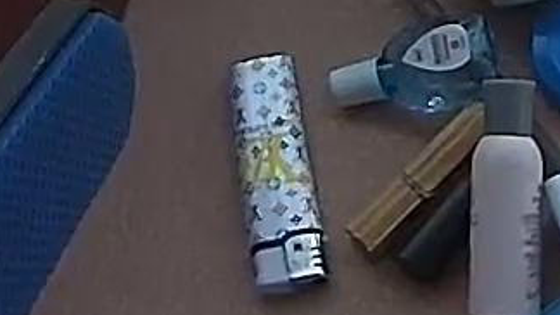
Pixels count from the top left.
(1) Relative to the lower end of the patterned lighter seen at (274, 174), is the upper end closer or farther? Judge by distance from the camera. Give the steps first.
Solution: Ends: upper (258, 55); lower (294, 291)
Axis, lower to upper (right, down, forward): [-0.11, -0.90, 0.43]
Result: farther
